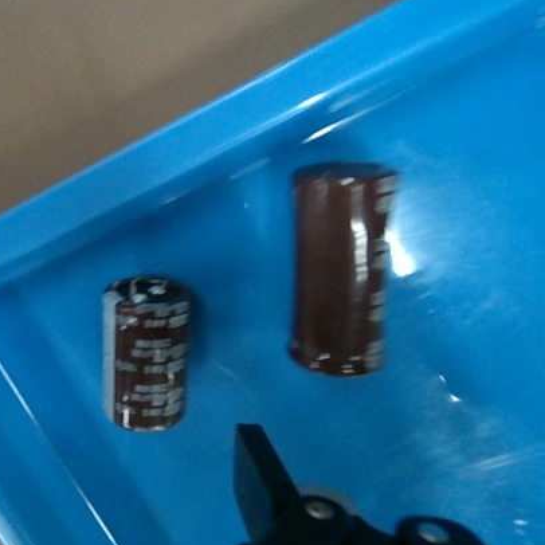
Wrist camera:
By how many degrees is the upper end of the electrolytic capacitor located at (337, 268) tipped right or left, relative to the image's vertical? 0°
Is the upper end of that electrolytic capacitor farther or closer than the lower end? Closer
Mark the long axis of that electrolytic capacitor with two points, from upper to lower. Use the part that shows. (337, 162) and (337, 375)
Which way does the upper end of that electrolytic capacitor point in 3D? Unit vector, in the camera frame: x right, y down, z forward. [-0.03, -0.94, -0.34]
